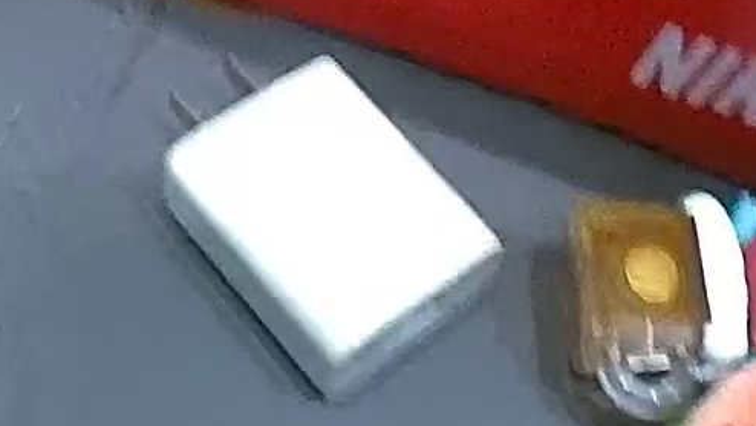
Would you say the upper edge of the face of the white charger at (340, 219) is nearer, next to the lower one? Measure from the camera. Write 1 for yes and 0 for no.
0
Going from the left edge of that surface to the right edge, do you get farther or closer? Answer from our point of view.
Farther
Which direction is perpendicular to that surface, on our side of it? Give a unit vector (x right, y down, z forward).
x=0.16, y=-0.38, z=-0.91
